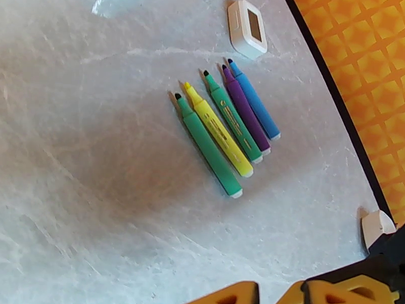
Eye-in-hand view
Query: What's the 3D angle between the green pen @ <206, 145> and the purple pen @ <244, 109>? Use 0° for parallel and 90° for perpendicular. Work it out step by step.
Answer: Ends: upper <176, 93>; lower <238, 197>
Axis, lower to upper (right, down, forward): x=-0.52, y=-0.85, z=-0.06
Other ends: upper <221, 65>; lower <267, 153>
Other axis, lower to upper: x=-0.46, y=-0.89, z=0.04
Result: 7 deg
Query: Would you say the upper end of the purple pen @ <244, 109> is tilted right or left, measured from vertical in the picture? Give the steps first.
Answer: Ends: upper <221, 65>; lower <267, 153>
Result: left
